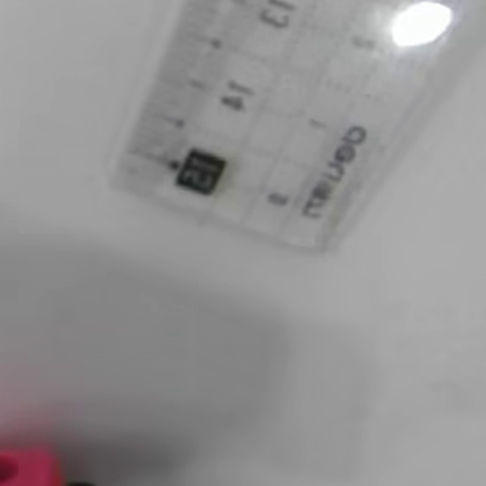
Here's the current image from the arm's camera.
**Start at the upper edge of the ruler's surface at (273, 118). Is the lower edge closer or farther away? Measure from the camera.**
farther away

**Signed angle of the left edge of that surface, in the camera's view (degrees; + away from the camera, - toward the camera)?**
-14

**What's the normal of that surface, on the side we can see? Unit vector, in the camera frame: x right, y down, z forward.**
x=0.21, y=0.31, z=-0.93

